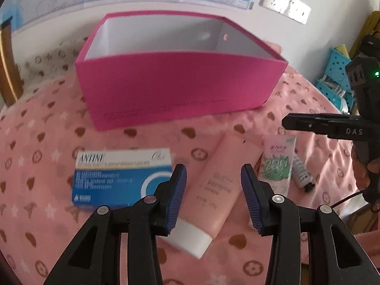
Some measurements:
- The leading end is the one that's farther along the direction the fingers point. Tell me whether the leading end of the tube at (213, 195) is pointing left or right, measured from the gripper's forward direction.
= right
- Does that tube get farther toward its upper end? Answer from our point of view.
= yep
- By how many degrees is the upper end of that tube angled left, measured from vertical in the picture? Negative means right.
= -26
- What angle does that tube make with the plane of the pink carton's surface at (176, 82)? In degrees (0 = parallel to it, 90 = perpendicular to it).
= 41°
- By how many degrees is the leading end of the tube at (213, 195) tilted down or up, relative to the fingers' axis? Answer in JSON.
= {"direction": "up", "degrees": 17}
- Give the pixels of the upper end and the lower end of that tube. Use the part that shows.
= (240, 135) and (183, 251)
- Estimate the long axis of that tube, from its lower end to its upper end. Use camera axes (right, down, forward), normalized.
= x=0.47, y=-0.56, z=0.68
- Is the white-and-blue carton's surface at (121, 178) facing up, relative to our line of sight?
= yep
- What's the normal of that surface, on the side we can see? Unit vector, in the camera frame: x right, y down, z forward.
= x=0.13, y=-0.60, z=-0.79
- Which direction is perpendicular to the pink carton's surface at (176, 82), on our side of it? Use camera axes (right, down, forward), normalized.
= x=0.31, y=0.80, z=-0.51
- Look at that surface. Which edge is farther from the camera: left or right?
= the right edge
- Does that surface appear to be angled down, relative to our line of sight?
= yep
